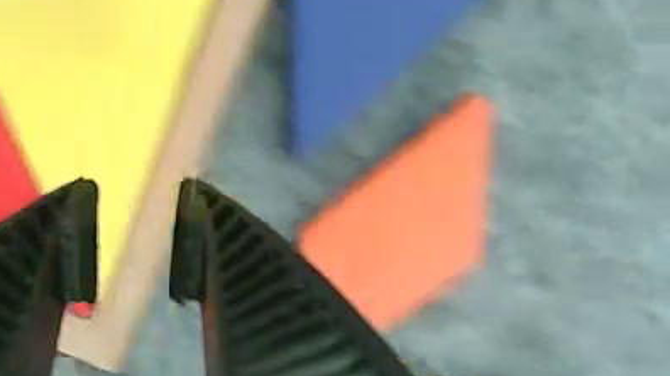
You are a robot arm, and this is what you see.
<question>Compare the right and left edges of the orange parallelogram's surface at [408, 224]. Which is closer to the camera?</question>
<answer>The left edge</answer>
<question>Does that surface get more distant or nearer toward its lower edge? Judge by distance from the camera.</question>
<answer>More distant</answer>
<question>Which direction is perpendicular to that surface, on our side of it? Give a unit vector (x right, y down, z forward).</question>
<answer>(0.17, 0.24, -0.95)</answer>
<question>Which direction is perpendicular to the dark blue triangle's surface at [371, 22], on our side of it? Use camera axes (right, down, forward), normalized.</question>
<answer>(0.19, 0.22, -0.96)</answer>
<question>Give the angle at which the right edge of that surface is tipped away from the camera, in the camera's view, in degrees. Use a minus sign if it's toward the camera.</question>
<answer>13</answer>
